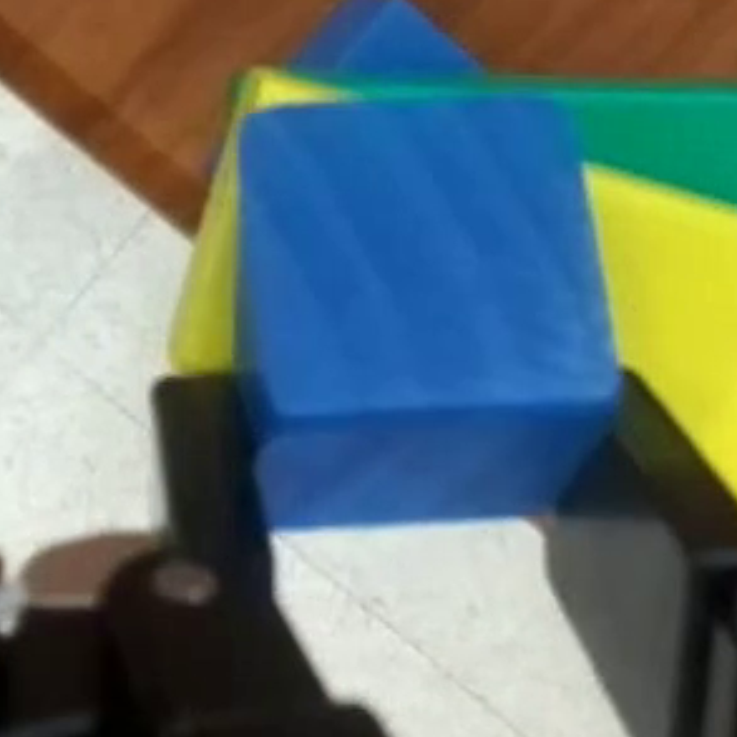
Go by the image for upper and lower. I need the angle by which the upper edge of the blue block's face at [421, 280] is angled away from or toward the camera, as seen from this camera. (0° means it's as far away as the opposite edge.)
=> 26° away
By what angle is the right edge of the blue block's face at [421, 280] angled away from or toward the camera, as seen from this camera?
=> 3° away
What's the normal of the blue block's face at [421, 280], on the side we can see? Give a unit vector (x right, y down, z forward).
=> x=0.03, y=-0.40, z=-0.92
